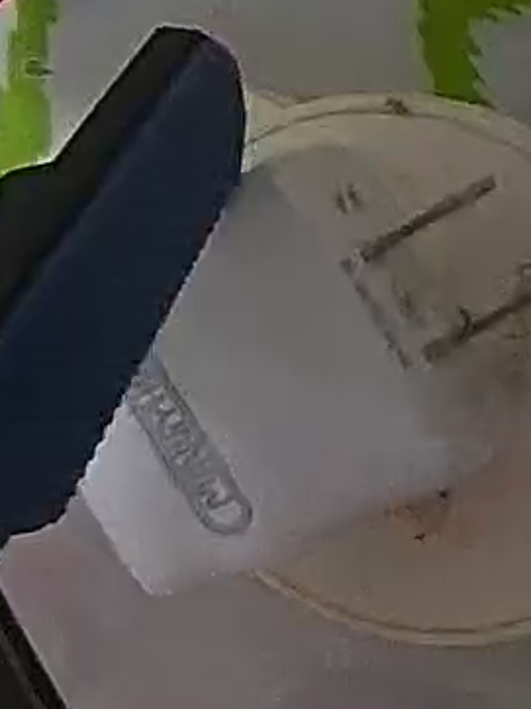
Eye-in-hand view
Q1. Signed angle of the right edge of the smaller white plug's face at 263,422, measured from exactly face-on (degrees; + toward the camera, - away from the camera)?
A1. 26

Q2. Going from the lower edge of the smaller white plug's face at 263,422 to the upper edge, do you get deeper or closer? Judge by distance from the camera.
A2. closer

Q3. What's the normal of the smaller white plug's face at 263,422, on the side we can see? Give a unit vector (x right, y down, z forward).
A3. x=-0.42, y=0.20, z=-0.88

